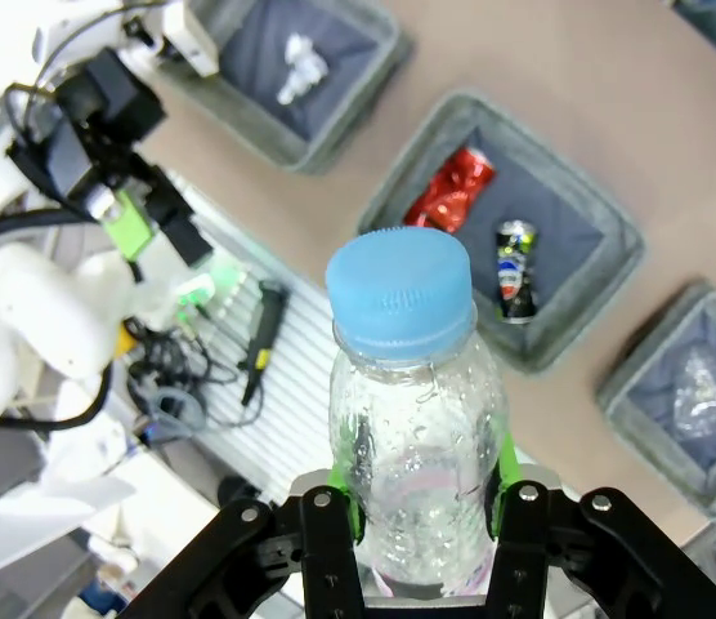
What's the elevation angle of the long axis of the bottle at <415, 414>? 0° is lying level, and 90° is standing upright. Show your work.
Ends: upper <387, 229>; lower <441, 598>
Axis, lower to upper (right, down, forward): [-0.17, -0.91, -0.37]
Up: [-0.30, 0.26, -0.92]
Result: 9°
